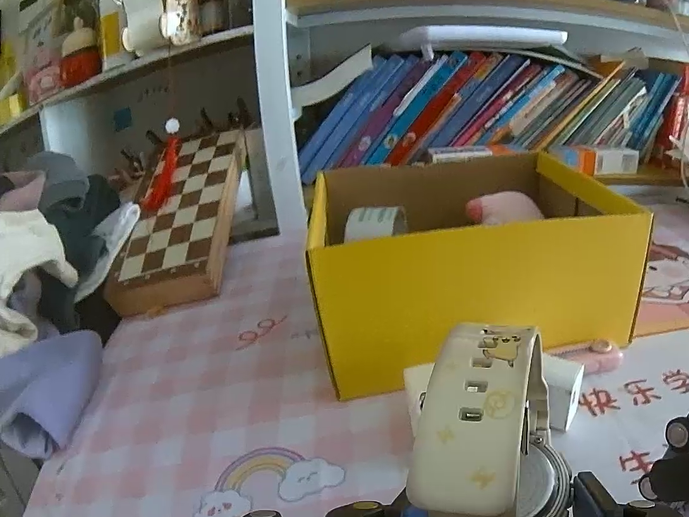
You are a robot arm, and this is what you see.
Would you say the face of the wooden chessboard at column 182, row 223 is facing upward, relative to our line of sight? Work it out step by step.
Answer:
Normal (right, down, forward): [-0.14, -0.65, -0.75]
Result: yes
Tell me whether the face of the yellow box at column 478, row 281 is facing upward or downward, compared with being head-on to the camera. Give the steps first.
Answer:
Normal (right, down, forward): [0.04, 0.40, -0.91]
Result: downward
